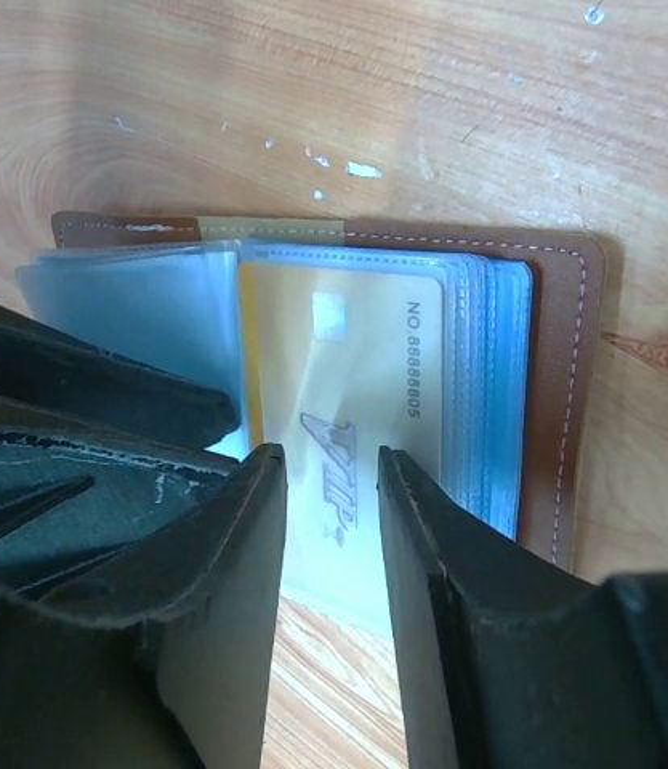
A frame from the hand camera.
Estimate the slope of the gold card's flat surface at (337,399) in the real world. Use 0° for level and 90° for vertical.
1°.
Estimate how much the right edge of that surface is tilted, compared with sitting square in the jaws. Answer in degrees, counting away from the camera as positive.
-33
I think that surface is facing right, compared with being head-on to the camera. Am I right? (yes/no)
No.
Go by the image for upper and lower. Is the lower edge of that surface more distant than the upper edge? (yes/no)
Yes.
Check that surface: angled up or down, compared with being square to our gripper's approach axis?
Up.
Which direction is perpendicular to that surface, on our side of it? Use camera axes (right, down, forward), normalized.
x=-0.57, y=0.29, z=-0.77
